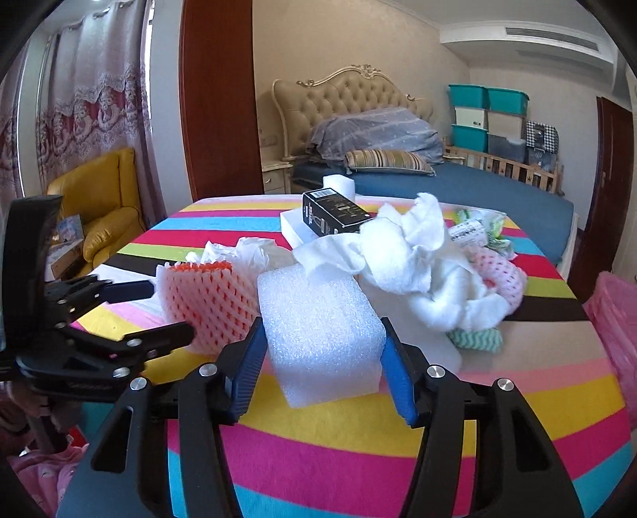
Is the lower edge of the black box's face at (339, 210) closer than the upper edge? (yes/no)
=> Yes
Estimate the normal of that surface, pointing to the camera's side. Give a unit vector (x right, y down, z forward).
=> [0.01, -0.77, -0.63]
